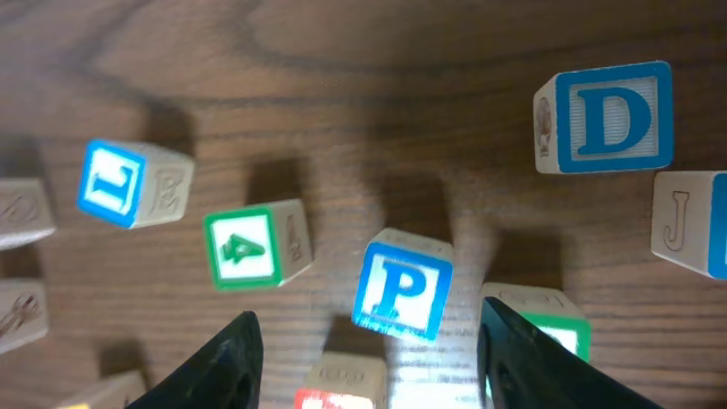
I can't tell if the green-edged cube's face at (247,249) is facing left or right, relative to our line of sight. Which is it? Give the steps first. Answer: Normal (right, down, forward): (-0.23, 0.08, -0.97)
Result: Left
